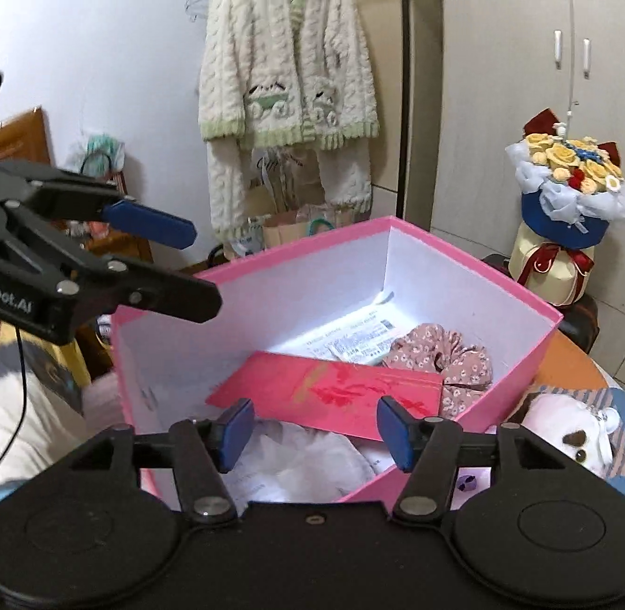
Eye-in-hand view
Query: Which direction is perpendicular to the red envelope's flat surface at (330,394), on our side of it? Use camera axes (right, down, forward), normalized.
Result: x=-0.09, y=-0.92, z=-0.38
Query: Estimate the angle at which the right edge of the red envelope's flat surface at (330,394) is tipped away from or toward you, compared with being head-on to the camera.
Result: 6° toward me
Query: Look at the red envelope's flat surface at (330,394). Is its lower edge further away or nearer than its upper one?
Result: nearer
